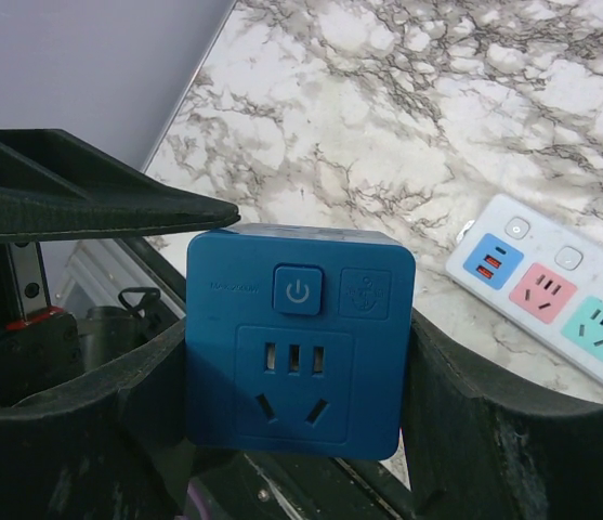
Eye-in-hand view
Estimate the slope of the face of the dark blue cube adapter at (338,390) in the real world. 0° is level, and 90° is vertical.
32 degrees.
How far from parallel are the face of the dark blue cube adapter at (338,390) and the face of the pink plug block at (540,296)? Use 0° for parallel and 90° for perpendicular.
31 degrees.
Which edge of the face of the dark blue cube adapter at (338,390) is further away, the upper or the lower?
The lower edge.
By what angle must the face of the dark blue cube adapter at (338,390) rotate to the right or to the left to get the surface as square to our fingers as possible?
Turn it 1 degree to the right.
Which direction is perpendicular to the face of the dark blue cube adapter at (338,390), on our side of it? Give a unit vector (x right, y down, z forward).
[-0.07, 0.07, -0.99]
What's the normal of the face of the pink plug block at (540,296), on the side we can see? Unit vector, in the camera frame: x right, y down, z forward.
[-0.52, -0.18, -0.83]
